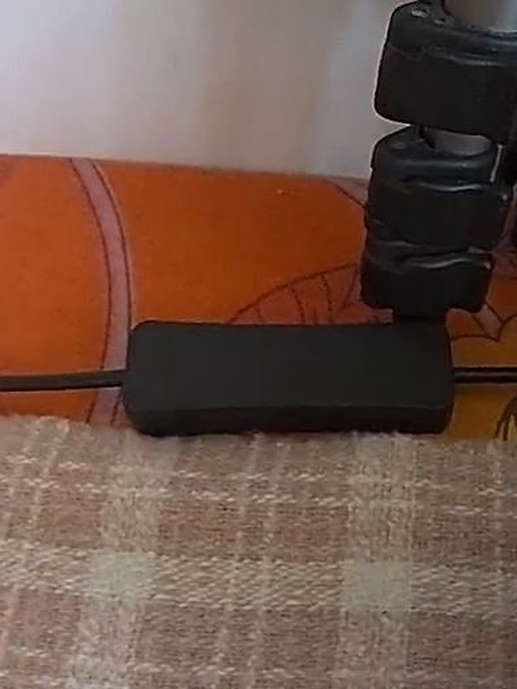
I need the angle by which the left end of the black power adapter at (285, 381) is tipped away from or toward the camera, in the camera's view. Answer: 3 deg away
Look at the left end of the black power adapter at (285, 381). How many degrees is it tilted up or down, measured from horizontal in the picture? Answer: 0 deg
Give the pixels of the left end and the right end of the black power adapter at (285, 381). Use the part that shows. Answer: (118, 379) and (455, 380)
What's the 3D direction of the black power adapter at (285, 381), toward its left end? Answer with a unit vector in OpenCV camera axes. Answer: [-1.00, -0.01, 0.09]
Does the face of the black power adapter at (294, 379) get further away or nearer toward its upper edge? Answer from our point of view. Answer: further away
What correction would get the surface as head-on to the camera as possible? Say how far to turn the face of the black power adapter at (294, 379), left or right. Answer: turn it 3 deg right
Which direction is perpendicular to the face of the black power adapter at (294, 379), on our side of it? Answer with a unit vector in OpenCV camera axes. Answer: [-0.07, -0.57, -0.82]
